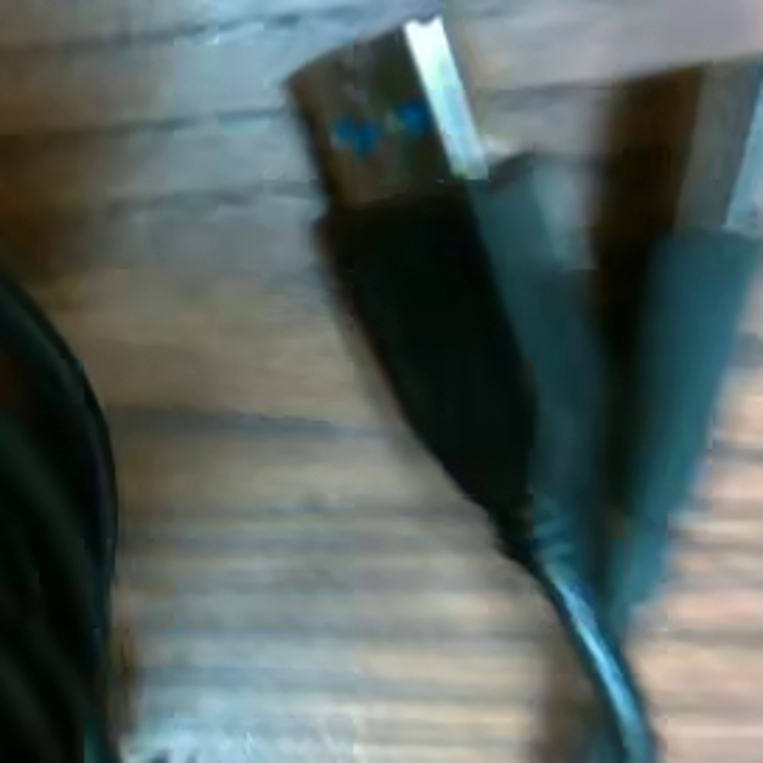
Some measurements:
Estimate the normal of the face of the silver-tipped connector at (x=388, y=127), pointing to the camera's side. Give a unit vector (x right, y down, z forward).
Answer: x=-0.15, y=0.25, z=-0.96
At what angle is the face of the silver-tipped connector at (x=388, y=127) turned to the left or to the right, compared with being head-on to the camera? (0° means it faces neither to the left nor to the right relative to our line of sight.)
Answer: left by 8 degrees
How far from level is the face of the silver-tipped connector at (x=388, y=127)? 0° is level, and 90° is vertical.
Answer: 30 degrees
